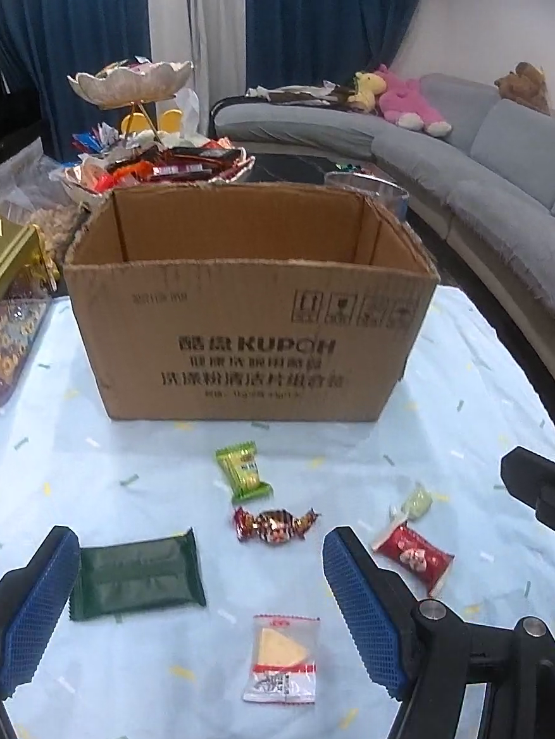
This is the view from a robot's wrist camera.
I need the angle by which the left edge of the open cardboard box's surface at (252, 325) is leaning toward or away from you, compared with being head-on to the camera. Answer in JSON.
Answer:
{"direction": "toward", "degrees": 3}
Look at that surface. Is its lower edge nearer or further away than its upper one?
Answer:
Further away.
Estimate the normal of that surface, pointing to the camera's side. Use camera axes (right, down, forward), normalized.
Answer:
(0.08, 0.72, -0.68)
